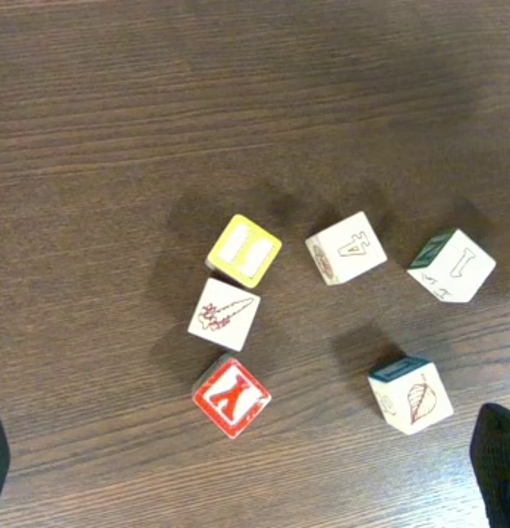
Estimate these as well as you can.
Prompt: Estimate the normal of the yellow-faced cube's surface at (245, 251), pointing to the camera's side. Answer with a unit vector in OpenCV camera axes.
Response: (0.14, -0.07, -0.99)

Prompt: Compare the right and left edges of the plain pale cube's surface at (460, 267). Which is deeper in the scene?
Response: the right edge

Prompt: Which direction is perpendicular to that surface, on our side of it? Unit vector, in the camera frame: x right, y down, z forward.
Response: (0.13, -0.07, -0.99)

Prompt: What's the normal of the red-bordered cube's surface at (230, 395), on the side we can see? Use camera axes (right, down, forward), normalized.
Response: (0.12, -0.09, -0.99)

